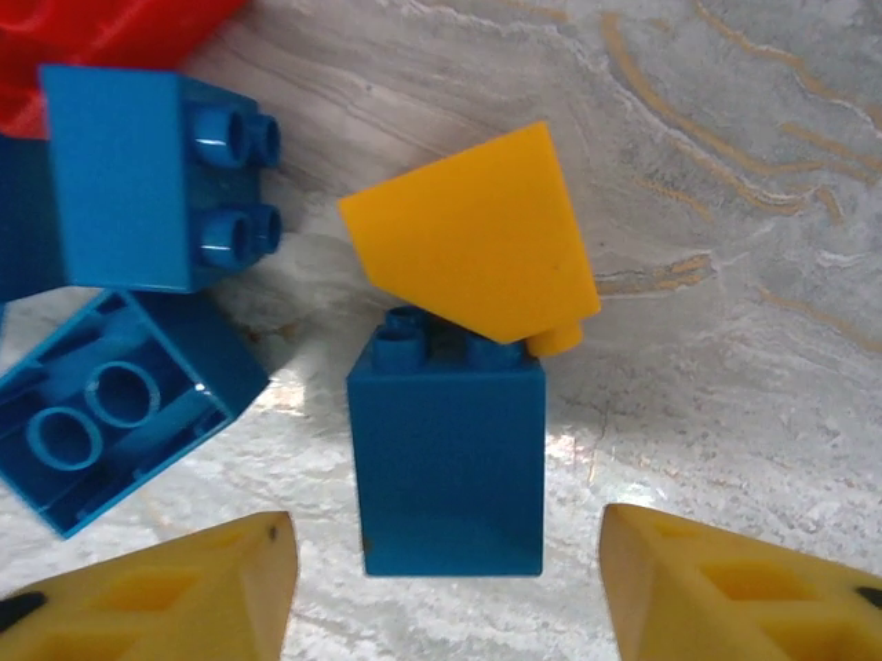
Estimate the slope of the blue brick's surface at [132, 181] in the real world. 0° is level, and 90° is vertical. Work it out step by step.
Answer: Normal (right, down, forward): [-0.02, 0.28, -0.96]
Up: [-0.04, 0.28, -0.96]
Result: 2 deg
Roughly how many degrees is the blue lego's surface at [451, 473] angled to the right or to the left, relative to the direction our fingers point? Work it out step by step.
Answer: Normal (right, down, forward): [-0.04, 0.26, -0.96]
Fingers: [0.00, -0.42, 0.91]
Result: 2 deg left
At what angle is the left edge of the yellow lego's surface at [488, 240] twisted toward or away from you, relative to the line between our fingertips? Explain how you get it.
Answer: Normal (right, down, forward): [-0.06, 0.31, -0.95]
Line between the fingertips: [1.00, -0.02, -0.01]
Result: 3 deg away
